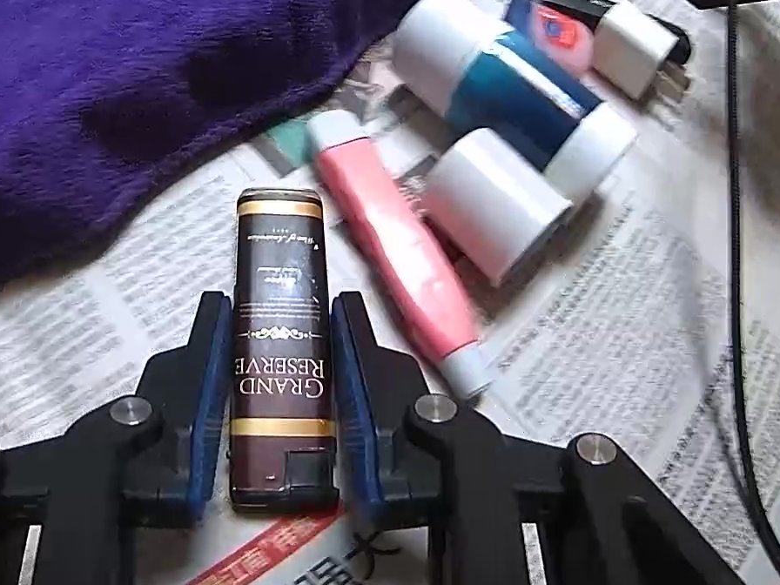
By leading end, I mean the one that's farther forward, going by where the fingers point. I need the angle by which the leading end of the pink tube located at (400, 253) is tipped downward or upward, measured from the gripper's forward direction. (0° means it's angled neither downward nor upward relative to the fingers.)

40 deg upward

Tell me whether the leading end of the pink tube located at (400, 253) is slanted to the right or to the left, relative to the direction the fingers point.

to the left

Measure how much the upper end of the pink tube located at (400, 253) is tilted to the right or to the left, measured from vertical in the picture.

29 deg to the left

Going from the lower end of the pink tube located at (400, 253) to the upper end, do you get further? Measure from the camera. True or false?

true

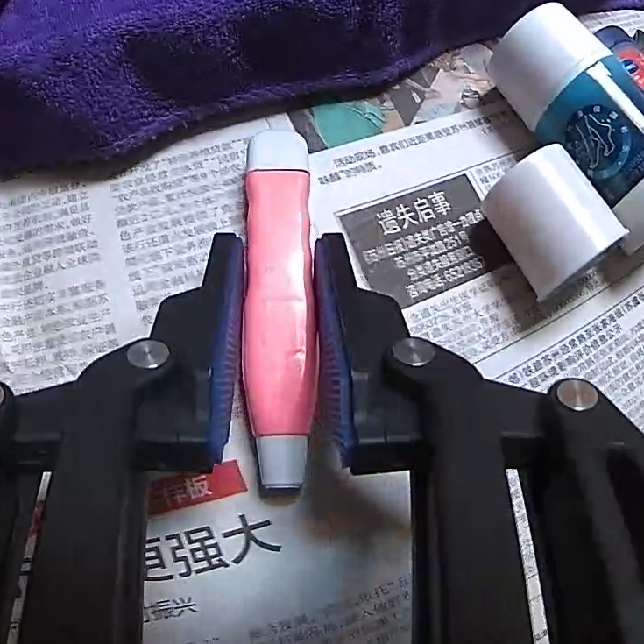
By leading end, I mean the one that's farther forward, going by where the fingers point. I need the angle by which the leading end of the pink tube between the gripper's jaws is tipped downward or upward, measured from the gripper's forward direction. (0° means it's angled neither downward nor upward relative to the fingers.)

39 deg upward

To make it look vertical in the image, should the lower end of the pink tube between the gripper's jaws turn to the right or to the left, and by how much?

turn it 1 deg to the left

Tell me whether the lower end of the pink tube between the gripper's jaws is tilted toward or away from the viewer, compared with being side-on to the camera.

toward the viewer

